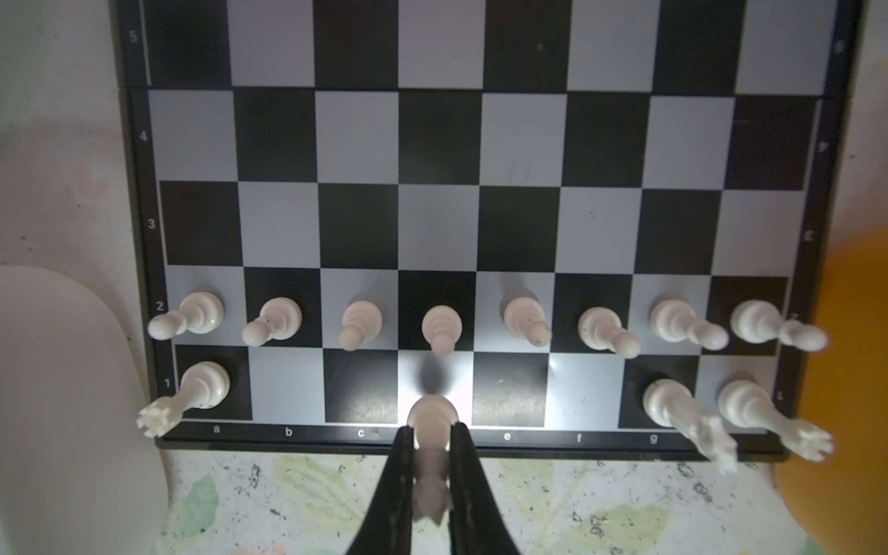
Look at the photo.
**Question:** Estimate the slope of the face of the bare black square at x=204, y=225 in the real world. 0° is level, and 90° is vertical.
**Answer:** 1 deg

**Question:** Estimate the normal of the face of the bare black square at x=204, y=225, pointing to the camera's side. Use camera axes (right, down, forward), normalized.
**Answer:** (0.01, 0.16, -0.99)

